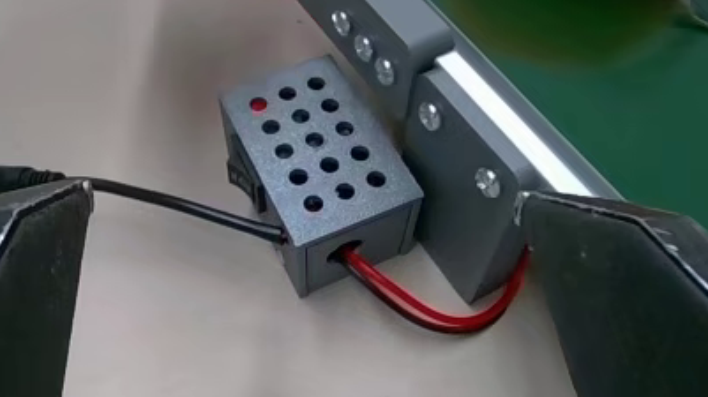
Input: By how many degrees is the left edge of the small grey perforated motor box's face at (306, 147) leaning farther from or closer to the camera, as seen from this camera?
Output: closer by 2°
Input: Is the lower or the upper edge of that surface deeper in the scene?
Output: upper
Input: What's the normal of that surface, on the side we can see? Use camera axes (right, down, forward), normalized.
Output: [0.09, -0.53, -0.85]
